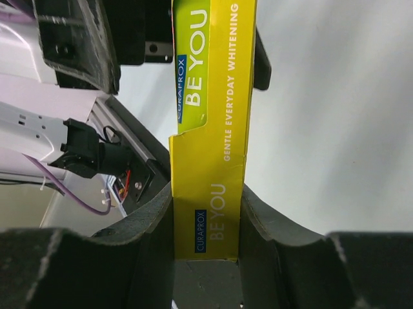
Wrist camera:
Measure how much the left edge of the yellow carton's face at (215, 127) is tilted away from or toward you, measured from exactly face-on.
0 deg.

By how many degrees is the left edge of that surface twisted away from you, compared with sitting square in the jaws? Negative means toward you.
1

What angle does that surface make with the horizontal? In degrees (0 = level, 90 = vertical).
50 deg.

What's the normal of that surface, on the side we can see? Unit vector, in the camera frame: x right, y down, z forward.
[-0.04, 0.24, -0.97]

